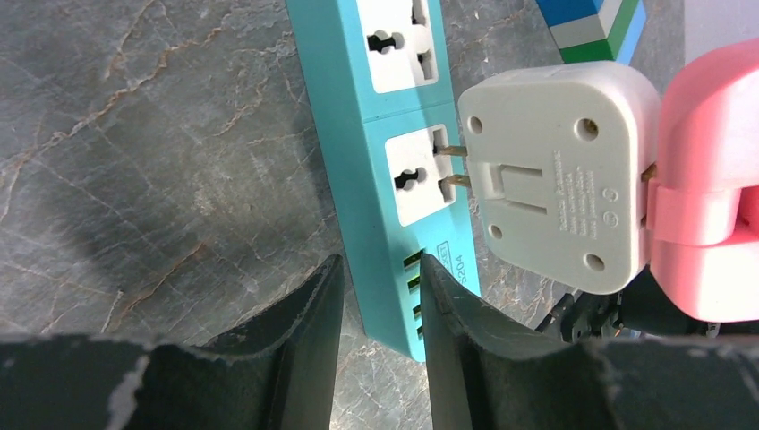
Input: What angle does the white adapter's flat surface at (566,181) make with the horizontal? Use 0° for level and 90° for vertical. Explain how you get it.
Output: Normal (right, down, forward): x=-0.76, y=0.45, z=-0.47
Up: x=0.63, y=0.10, z=-0.77
Result: 86 degrees
